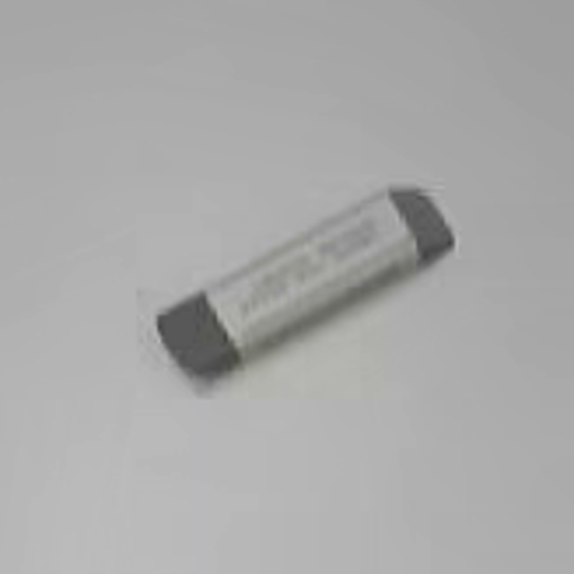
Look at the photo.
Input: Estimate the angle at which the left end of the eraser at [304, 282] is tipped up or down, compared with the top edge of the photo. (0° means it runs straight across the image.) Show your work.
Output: Ends: left [170, 352]; right [440, 209]
Result: 28 deg down
